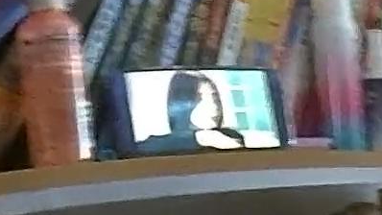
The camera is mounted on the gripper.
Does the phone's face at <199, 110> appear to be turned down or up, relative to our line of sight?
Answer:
up
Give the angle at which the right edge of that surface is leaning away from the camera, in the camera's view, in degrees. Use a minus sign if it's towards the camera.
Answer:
26
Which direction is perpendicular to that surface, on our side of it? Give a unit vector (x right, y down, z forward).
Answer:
[0.40, -0.30, -0.86]
